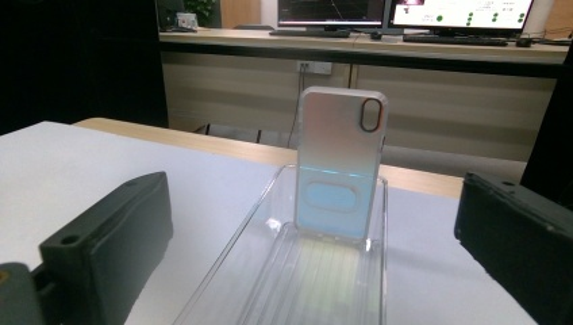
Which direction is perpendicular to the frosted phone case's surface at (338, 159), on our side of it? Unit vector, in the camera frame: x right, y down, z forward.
(-0.26, 0.44, -0.86)
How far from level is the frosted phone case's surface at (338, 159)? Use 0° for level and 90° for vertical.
86°
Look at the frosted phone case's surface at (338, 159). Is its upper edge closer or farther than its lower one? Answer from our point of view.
closer
